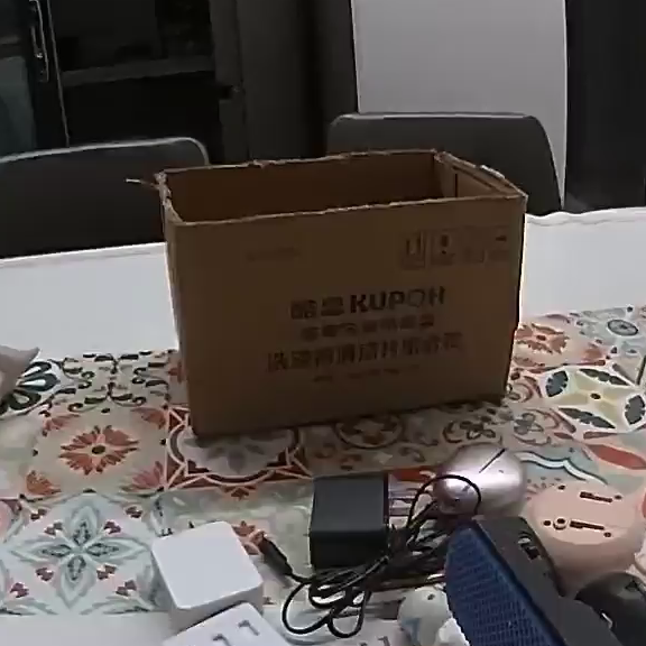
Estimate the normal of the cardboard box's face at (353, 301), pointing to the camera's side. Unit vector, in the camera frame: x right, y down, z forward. (0.24, 0.43, -0.87)
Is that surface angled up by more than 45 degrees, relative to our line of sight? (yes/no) no
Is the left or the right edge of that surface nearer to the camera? the left edge
